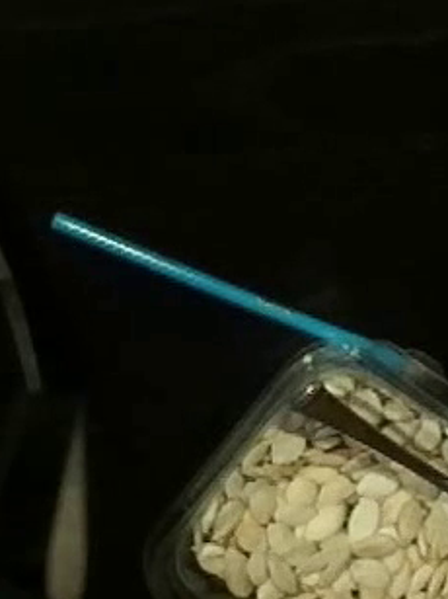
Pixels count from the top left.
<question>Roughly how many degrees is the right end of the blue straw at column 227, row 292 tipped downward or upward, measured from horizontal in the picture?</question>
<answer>down by 22 degrees</answer>
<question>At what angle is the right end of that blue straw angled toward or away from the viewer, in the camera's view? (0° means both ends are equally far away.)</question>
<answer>away by 6 degrees</answer>
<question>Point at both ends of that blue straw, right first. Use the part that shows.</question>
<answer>column 404, row 365 and column 52, row 221</answer>
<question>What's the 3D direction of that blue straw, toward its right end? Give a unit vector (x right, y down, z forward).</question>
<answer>(0.92, 0.38, 0.11)</answer>
